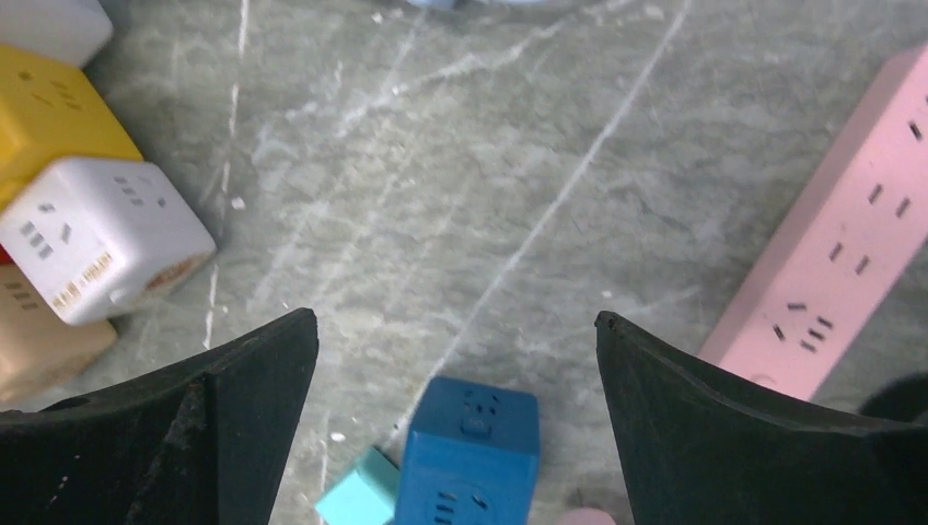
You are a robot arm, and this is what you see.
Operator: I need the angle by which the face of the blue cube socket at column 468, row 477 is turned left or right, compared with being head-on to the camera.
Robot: left by 7°
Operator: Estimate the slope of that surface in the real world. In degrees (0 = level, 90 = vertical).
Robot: 0°
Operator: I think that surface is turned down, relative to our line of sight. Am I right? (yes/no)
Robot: yes
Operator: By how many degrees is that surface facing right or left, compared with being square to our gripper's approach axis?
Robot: left by 7°
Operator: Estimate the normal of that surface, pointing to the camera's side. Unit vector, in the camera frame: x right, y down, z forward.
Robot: [-0.12, 0.16, -0.98]
